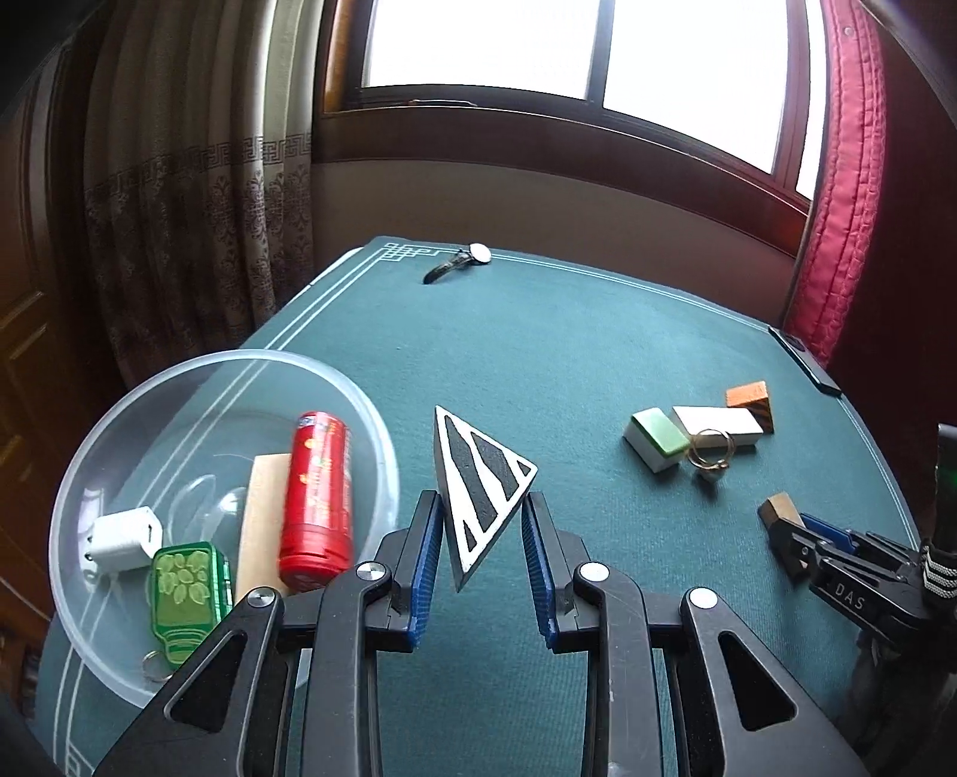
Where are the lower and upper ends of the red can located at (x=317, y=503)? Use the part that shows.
(x=314, y=593) and (x=326, y=413)
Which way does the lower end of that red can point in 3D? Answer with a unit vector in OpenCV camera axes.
(0.22, 0.61, -0.77)
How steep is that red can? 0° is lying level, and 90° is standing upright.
2°.
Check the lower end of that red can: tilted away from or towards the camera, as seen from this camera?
Towards.
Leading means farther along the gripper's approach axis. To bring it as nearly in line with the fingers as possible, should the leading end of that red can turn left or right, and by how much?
Turn it 13° right.
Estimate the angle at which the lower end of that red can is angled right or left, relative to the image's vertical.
4° left.
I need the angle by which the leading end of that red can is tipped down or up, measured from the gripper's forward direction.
25° up.
